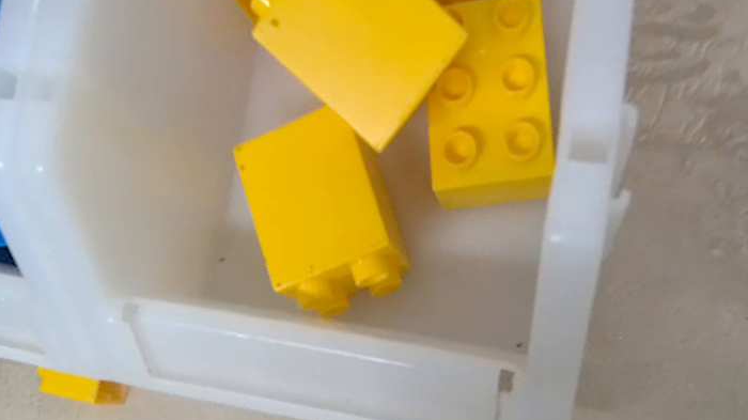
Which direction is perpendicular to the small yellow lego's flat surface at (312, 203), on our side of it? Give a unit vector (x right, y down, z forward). [-0.22, -0.23, -0.95]
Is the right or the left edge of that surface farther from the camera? left
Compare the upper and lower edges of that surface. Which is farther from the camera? upper
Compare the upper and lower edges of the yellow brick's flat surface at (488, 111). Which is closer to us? lower
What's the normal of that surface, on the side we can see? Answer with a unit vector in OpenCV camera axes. [-0.22, -0.23, -0.95]
